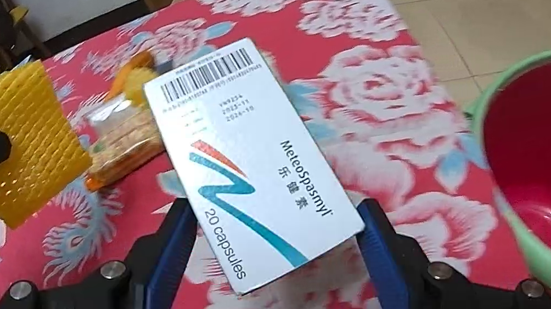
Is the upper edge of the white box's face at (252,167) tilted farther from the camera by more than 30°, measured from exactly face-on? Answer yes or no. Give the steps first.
Normal (right, down, forward): [0.00, -0.29, -0.96]
Result: no
